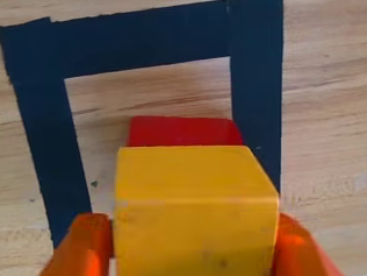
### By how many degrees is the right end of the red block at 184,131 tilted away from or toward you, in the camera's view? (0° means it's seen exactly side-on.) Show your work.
Ends: right 242,133; left 127,130
Axis, left to right (right, down, forward): [0.99, 0.02, 0.11]
Result: 7° away from me

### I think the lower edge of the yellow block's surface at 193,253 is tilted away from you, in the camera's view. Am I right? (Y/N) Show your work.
Normal (right, down, forward): [0.09, 0.34, -0.94]
Result: Y

